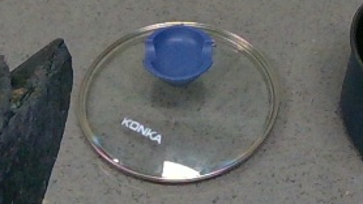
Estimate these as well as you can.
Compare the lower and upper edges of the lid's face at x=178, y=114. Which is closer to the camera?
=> lower
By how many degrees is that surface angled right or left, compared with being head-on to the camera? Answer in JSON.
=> {"direction": "left", "degrees": 1}
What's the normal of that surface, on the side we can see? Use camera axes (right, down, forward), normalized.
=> [0.00, -0.66, -0.75]
